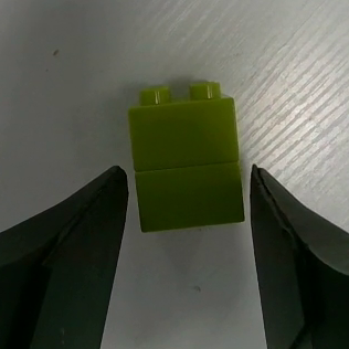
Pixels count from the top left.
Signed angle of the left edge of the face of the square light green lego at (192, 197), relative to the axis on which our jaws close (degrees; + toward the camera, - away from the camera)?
3
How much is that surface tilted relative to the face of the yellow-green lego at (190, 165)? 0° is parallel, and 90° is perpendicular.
1°.
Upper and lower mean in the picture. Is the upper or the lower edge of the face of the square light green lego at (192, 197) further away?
Lower.
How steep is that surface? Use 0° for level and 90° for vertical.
1°.
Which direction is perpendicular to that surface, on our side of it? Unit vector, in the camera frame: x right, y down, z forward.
[-0.03, 0.21, -0.98]
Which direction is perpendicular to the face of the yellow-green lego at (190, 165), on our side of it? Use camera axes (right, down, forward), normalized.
[-0.02, 0.19, -0.98]
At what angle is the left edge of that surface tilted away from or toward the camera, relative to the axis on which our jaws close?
Toward by 3°.
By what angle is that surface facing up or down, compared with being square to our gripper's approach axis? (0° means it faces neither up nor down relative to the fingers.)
Up by 45°.
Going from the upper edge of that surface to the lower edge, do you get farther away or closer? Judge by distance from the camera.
Farther away.
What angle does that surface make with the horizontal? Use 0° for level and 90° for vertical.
2°.
